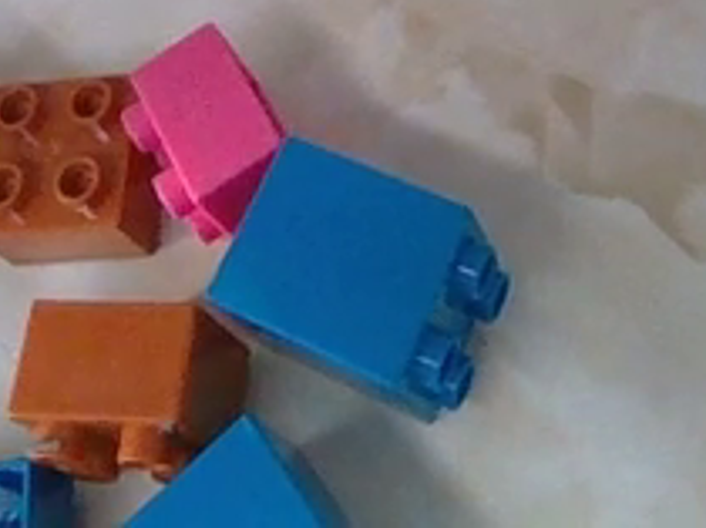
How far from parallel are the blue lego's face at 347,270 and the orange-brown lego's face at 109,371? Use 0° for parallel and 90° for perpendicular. 0°
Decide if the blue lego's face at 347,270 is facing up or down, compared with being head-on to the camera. up
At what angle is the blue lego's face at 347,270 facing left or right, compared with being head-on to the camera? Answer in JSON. {"direction": "left", "degrees": 15}
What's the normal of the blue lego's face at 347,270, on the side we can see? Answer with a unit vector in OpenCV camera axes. [-0.24, -0.28, -0.93]
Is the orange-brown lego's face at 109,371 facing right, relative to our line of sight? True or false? false
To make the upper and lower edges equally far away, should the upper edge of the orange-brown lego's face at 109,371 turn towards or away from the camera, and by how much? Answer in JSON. {"turn": "towards", "degrees": 15}
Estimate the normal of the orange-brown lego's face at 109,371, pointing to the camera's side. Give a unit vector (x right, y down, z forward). [-0.24, -0.29, -0.93]
